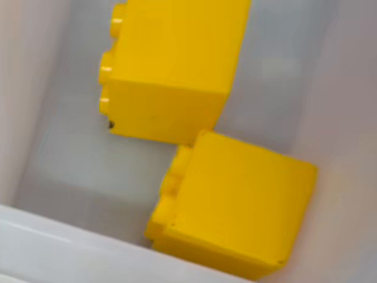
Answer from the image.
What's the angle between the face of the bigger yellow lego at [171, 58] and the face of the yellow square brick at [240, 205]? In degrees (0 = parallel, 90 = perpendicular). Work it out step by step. Normal (right, down, forward): x=0.17, y=-0.44, z=-0.88
Other normal: x=0.22, y=-0.44, z=-0.87
Result: 3°
